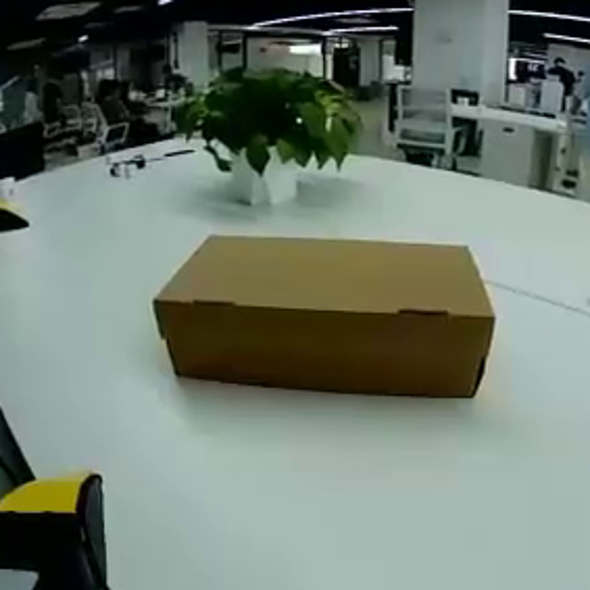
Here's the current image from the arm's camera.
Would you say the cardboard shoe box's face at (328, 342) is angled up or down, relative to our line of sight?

down

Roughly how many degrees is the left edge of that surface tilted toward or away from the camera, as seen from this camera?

away by 9°

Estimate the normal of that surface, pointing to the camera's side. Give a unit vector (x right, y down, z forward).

(-0.19, 0.51, -0.84)

